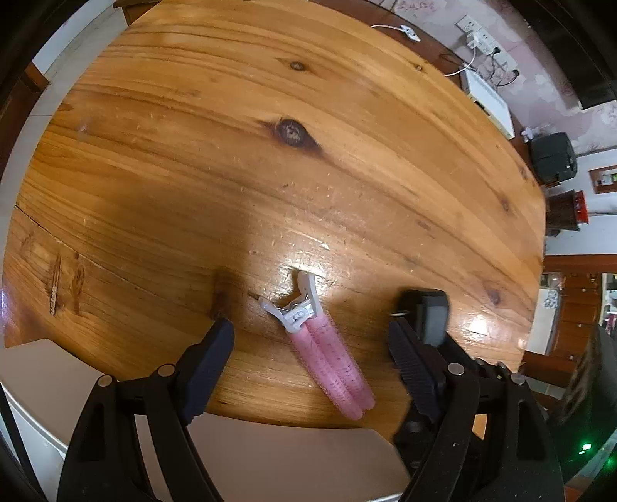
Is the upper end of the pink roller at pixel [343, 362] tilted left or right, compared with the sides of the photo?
Left
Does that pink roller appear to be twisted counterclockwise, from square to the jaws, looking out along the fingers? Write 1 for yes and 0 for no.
1
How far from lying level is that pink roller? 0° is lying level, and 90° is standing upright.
2°
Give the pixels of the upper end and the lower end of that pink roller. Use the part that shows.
[316, 314] and [370, 409]
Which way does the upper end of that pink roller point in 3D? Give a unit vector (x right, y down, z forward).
[-0.46, -0.89, -0.06]
